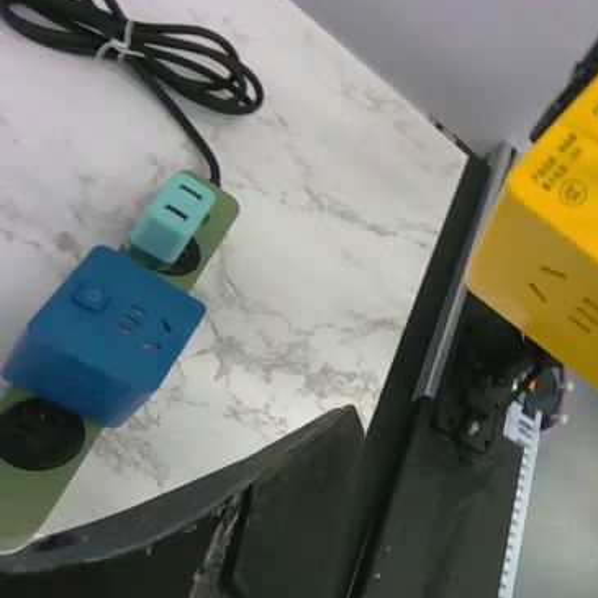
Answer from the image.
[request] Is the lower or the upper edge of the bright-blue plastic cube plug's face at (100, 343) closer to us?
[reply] lower
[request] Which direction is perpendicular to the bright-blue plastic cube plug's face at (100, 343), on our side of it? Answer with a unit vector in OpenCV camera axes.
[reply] [0.46, -0.42, -0.78]
